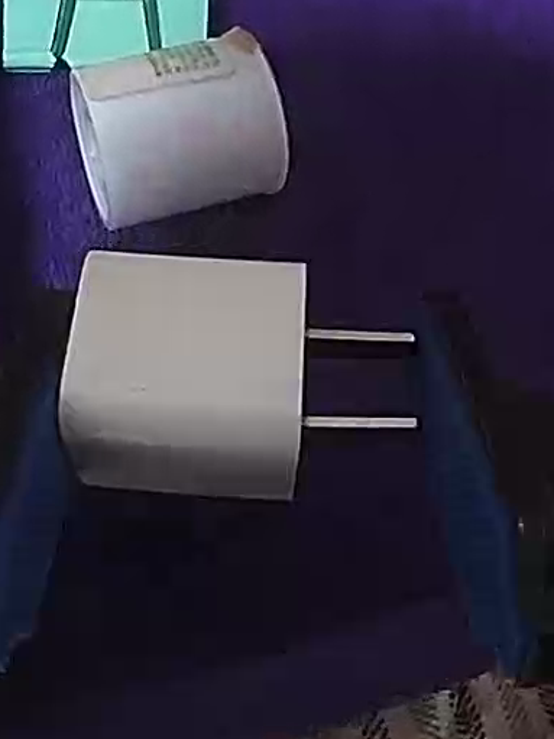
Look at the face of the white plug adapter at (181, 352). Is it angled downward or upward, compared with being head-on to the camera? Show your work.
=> Normal (right, down, forward): (0.03, -0.32, -0.95)
Result: Upward.
